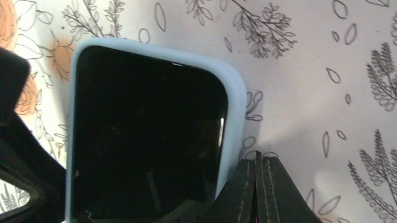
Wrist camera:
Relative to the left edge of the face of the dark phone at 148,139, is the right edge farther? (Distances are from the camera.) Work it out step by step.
Normal (right, down, forward): x=-0.46, y=0.25, z=-0.85
Result: No.
